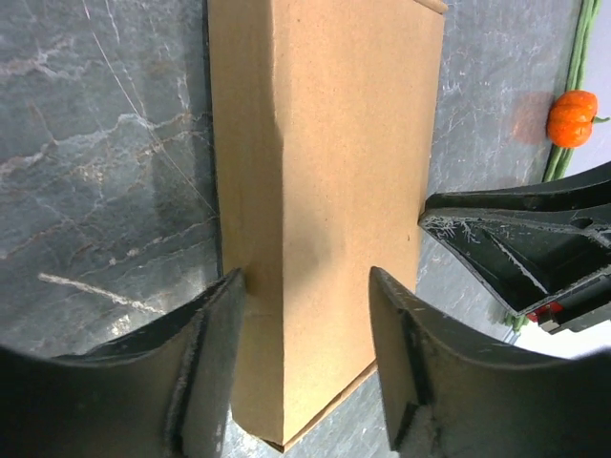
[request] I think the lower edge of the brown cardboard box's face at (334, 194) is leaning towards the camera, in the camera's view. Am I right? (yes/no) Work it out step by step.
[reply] Normal (right, down, forward): [0.77, 0.19, -0.61]
Result: No.
